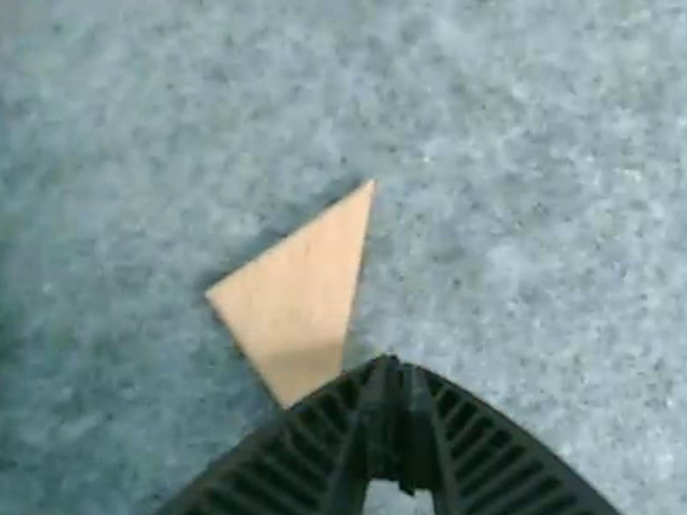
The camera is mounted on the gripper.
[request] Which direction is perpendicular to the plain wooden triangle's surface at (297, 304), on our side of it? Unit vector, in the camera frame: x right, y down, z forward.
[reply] [-0.04, -0.10, -0.99]
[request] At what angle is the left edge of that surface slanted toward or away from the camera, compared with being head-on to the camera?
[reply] 6° away from the camera
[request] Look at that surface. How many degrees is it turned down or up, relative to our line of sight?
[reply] 2° up
